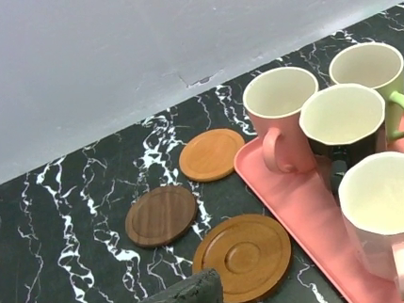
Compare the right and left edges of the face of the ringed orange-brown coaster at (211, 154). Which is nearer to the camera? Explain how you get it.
Normal (right, down, forward): (-0.39, -0.68, -0.62)
Result: right

